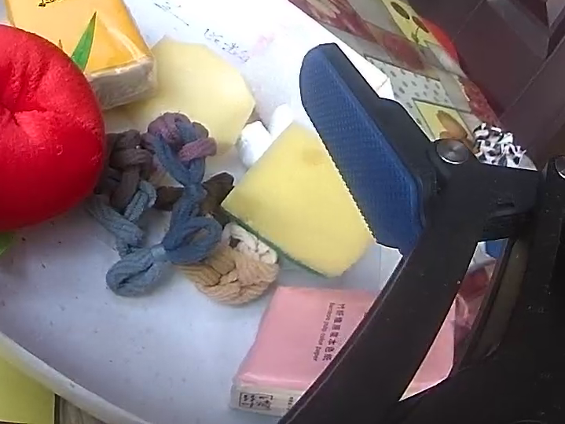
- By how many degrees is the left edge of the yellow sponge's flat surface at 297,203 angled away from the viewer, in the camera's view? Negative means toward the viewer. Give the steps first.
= Normal (right, down, forward): (0.21, 0.00, -0.98)
Result: -14
